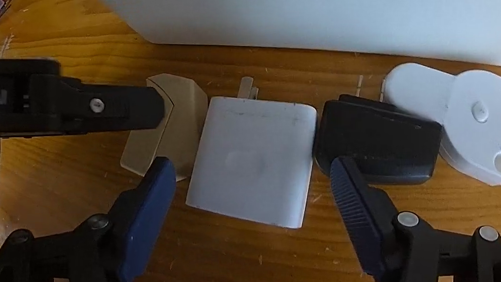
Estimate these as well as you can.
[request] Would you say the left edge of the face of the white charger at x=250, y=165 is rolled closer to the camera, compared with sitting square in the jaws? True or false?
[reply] False
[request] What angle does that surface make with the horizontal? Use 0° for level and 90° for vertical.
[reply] 1 degree
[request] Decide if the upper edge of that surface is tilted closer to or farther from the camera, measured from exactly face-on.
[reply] Farther from the camera
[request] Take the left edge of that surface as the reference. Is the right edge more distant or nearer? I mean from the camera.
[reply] Nearer
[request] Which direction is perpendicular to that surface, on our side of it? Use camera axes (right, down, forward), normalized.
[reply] x=-0.26, y=-0.23, z=-0.94
